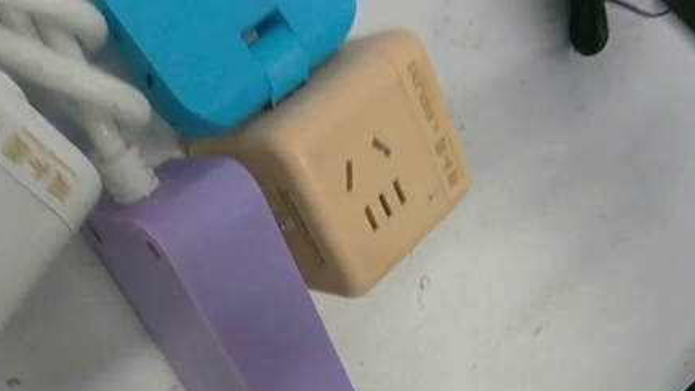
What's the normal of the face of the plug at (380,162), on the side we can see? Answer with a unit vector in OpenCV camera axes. [0.61, 0.01, -0.79]
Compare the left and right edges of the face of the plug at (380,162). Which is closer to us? the left edge
